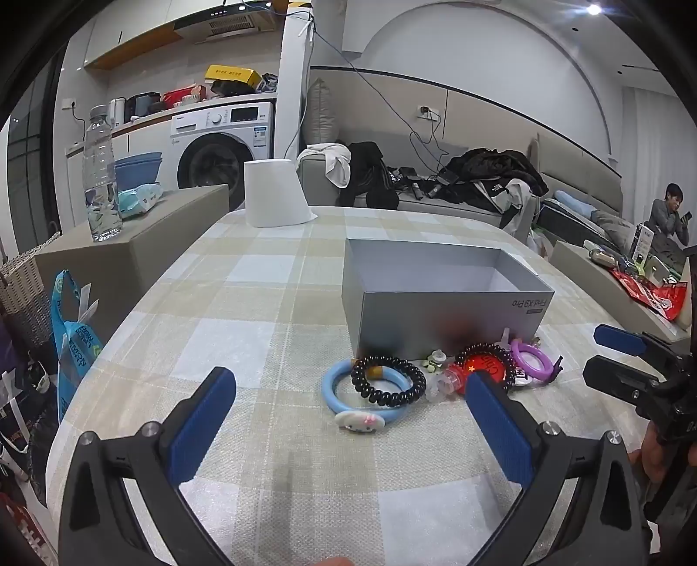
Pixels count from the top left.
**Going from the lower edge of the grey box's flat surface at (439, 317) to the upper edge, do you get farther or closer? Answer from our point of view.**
Closer.

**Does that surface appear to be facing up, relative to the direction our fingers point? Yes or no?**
No.

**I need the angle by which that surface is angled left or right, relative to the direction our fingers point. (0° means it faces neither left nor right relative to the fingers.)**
5 degrees right.

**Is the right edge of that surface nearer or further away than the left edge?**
Further away.

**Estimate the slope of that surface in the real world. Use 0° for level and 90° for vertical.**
89 degrees.

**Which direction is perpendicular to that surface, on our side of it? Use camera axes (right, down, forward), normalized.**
(0.08, 0.47, -0.88)

